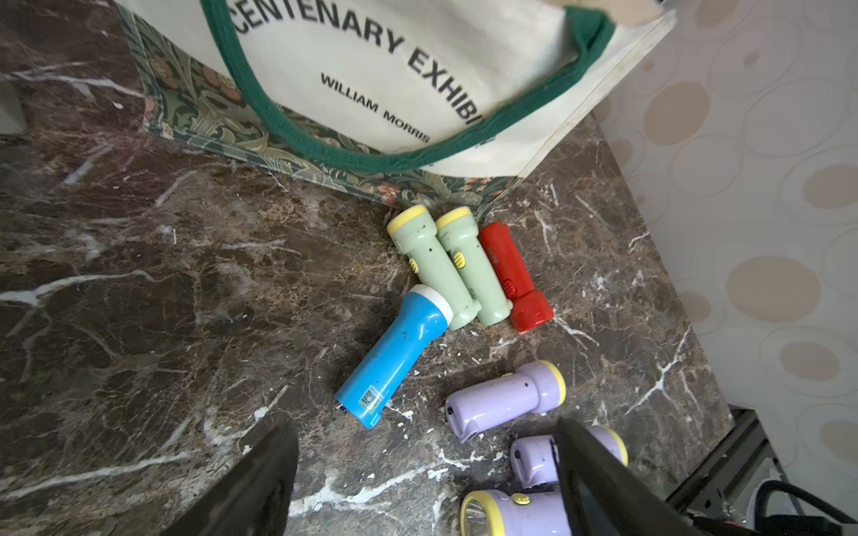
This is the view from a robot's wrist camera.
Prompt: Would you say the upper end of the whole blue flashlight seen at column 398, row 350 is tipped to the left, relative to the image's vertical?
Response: nope

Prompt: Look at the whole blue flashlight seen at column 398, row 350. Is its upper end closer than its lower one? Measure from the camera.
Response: nope

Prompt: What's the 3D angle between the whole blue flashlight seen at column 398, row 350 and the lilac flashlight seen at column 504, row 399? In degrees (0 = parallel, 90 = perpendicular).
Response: 39°

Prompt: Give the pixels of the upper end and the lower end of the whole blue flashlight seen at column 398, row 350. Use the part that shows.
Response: column 439, row 293 and column 352, row 414

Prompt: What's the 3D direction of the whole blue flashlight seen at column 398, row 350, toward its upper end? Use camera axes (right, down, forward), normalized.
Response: x=0.58, y=-0.70, z=0.42

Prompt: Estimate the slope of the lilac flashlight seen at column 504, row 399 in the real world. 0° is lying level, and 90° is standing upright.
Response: 3°

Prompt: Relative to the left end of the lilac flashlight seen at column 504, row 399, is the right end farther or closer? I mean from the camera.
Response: farther

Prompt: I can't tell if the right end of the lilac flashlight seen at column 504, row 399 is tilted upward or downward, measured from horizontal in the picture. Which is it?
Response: up

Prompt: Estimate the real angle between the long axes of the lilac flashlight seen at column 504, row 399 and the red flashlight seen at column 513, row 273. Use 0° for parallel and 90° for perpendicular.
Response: 83°

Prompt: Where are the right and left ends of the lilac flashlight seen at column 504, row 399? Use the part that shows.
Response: column 562, row 376 and column 447, row 421

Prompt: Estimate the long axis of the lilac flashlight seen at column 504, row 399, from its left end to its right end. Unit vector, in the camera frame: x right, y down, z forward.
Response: x=0.89, y=-0.11, z=0.45

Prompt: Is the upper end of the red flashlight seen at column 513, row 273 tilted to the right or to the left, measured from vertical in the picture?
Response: left

